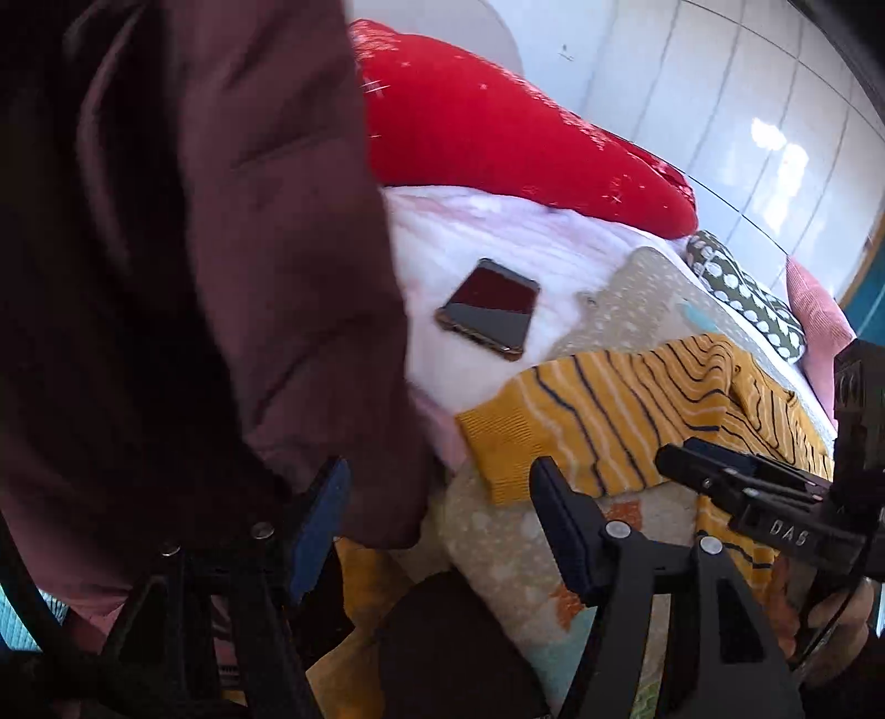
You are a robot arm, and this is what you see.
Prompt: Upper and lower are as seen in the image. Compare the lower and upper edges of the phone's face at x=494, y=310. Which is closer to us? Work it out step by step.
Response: Normal (right, down, forward): x=0.31, y=-0.69, z=-0.66
Result: Lower.

